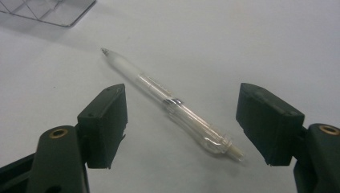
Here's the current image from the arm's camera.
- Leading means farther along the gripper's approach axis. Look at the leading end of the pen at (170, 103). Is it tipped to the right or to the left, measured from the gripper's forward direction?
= left
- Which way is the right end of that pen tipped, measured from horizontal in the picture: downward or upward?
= down
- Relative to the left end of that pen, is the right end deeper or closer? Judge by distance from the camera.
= closer
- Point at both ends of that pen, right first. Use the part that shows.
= (239, 161) and (103, 47)
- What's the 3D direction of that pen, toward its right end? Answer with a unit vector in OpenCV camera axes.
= (0.72, 0.59, -0.37)
